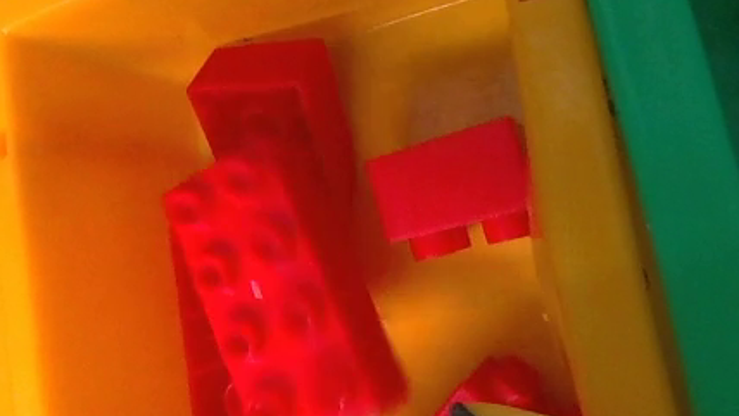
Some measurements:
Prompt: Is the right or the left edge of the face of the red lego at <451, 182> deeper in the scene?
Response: Left

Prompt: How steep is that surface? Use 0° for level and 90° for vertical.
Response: 4 deg

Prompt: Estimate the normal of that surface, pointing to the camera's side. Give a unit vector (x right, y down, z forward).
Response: [-0.29, 0.06, -0.96]

